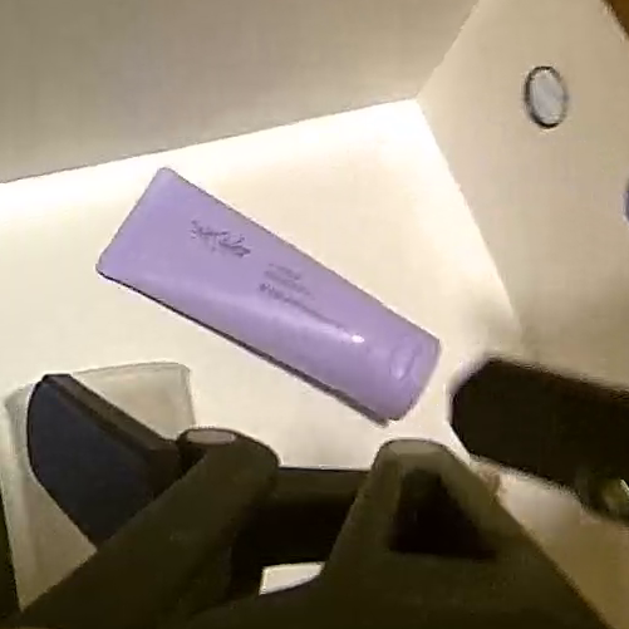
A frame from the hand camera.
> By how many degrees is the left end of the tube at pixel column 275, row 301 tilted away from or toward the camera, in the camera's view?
away from the camera by 6 degrees
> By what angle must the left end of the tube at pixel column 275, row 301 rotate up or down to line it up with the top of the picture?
turn it down by 32 degrees
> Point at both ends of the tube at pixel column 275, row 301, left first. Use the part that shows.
column 126, row 210 and column 421, row 394
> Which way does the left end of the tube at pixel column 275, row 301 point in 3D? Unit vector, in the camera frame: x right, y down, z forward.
[-0.86, -0.51, 0.05]
